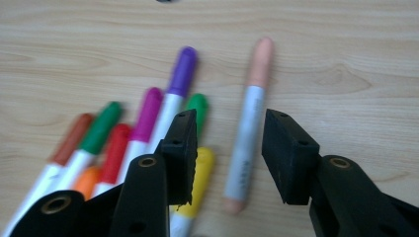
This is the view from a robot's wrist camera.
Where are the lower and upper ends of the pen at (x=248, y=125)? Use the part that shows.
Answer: (x=231, y=213) and (x=265, y=37)
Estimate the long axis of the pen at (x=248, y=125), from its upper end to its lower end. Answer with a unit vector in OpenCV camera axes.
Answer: (-0.24, 0.92, -0.32)
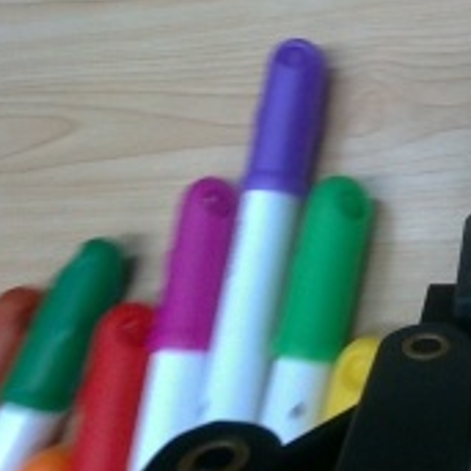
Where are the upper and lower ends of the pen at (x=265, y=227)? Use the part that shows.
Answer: (x=307, y=42) and (x=222, y=421)
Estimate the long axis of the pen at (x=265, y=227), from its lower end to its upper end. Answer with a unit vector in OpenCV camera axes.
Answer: (0.21, -0.96, 0.19)
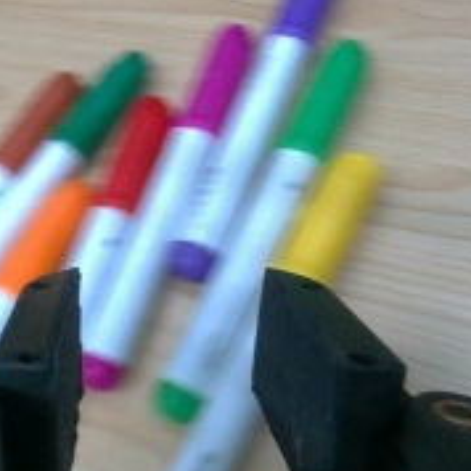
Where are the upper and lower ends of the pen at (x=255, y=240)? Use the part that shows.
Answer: (x=354, y=41) and (x=167, y=416)
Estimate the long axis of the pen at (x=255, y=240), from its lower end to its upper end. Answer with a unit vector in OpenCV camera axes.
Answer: (0.41, -0.84, 0.35)
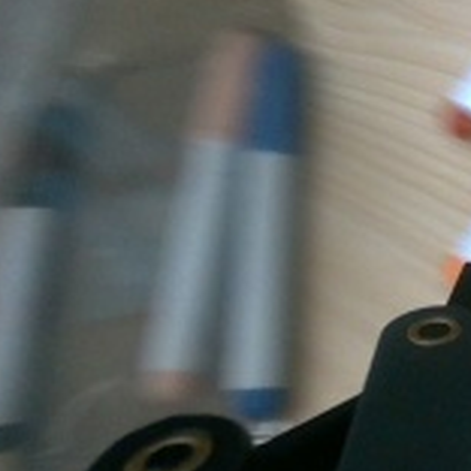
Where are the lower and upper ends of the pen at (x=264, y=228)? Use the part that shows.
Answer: (x=249, y=421) and (x=279, y=41)
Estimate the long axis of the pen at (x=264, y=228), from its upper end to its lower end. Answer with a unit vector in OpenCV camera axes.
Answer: (-0.07, 0.97, -0.25)
